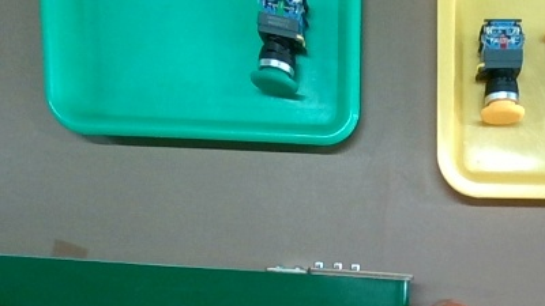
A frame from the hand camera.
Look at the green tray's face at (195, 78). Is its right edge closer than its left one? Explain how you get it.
Normal (right, down, forward): x=-0.24, y=-0.19, z=-0.95
Result: Yes.
